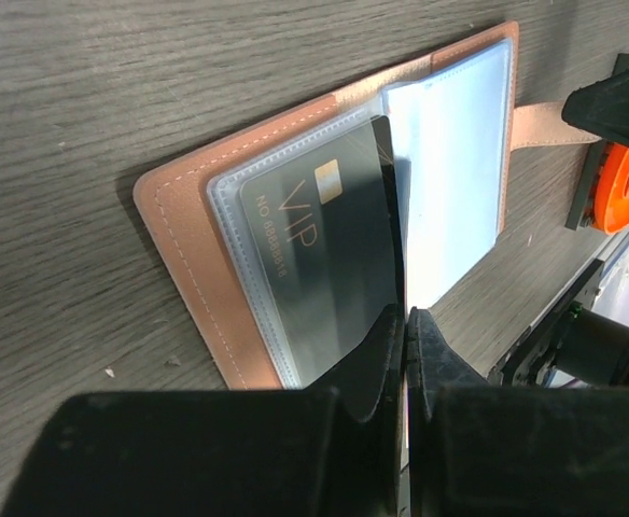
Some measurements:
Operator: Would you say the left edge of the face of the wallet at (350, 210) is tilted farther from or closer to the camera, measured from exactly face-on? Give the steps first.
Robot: Normal (right, down, forward): (0.65, 0.33, -0.69)
Result: closer to the camera
